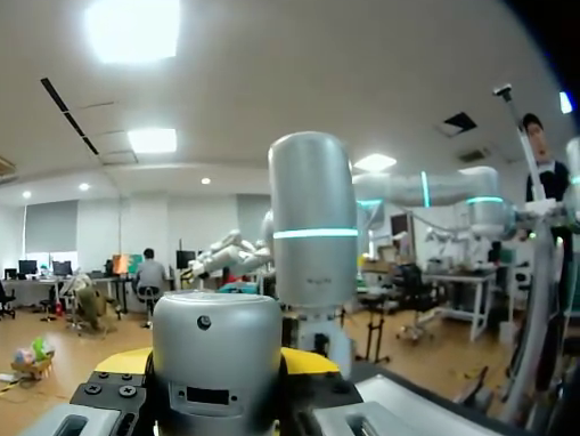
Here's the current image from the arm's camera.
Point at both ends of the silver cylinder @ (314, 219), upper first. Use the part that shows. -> (306, 132) and (313, 307)
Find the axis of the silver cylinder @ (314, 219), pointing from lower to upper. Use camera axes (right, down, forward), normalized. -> x=-0.03, y=-0.99, z=0.13
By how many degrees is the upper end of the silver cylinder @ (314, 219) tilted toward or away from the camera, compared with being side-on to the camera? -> 8 degrees away
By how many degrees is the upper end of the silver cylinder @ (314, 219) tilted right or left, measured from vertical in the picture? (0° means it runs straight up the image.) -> 2 degrees left
